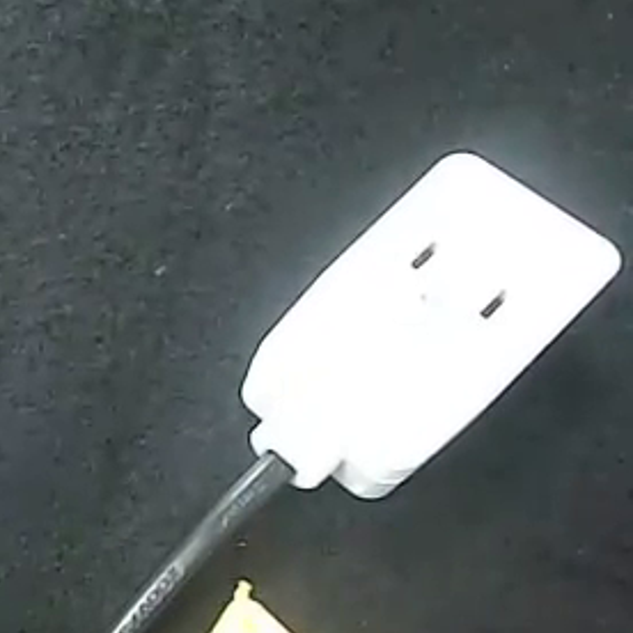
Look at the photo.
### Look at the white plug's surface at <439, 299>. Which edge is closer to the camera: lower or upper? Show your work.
Normal (right, down, forward): x=0.22, y=-0.41, z=-0.88
Result: Lower

